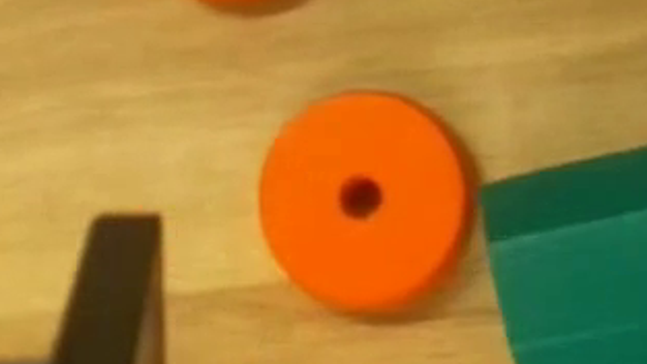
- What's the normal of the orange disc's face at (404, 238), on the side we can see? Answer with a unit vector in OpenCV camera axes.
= [-0.21, -0.13, -0.97]
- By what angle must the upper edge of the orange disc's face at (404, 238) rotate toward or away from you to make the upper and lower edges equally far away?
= turn it toward me by 5°
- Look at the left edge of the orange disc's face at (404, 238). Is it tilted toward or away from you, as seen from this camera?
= away
